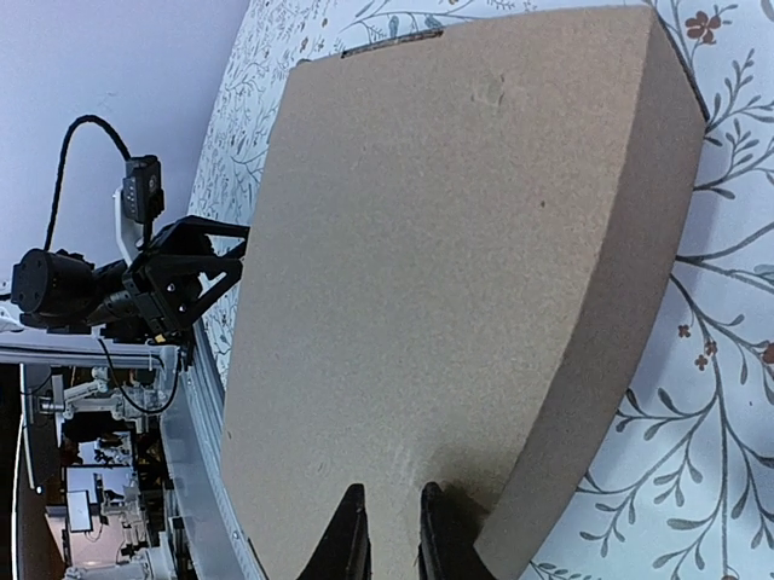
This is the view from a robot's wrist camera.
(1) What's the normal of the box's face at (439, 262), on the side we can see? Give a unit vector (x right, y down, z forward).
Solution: [-0.75, -0.08, -0.65]
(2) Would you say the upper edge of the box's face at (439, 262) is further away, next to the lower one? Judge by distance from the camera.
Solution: yes
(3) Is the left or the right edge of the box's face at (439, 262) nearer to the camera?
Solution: right
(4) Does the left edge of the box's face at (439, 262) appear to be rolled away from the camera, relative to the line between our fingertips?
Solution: yes
